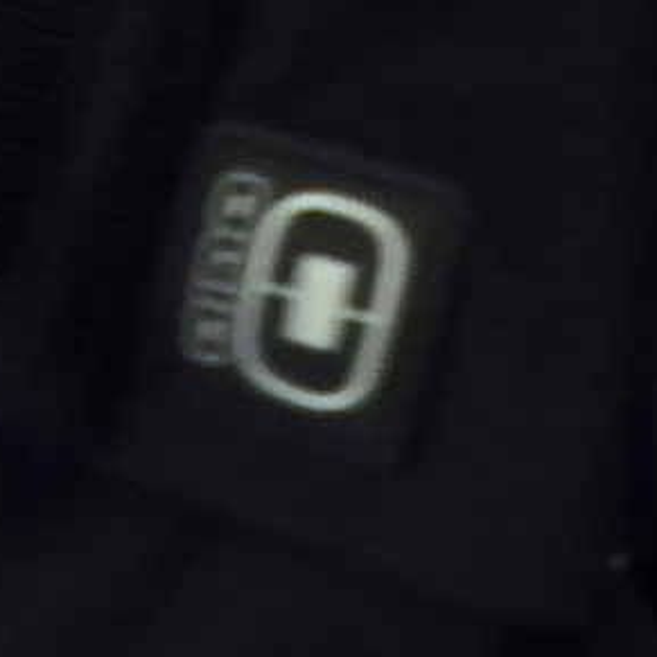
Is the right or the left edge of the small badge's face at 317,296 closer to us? right
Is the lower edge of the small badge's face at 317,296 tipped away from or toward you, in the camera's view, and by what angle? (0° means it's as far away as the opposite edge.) 13° away
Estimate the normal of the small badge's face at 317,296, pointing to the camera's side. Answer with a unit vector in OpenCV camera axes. x=-0.21, y=0.23, z=-0.95
